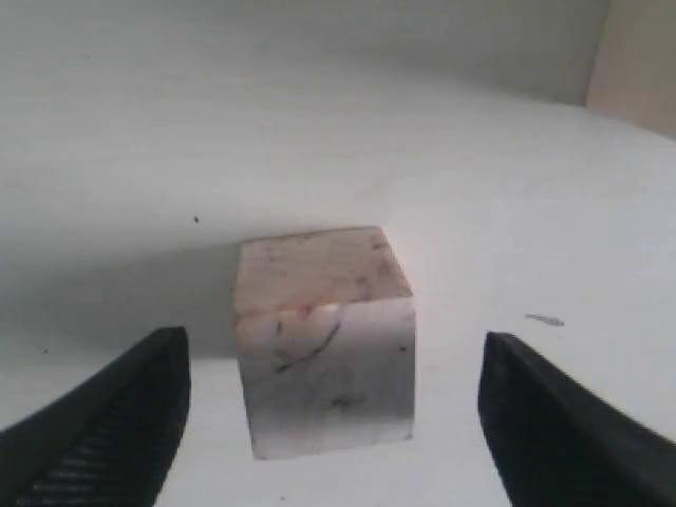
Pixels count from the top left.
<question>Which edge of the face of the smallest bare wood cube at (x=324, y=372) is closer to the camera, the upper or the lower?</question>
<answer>upper</answer>
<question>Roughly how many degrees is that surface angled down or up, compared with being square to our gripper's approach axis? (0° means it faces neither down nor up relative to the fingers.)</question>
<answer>down by 2°</answer>
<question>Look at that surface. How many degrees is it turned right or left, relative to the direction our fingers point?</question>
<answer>right by 7°</answer>
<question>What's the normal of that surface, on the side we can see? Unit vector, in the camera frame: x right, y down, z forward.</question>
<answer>[0.13, 0.42, -0.90]</answer>
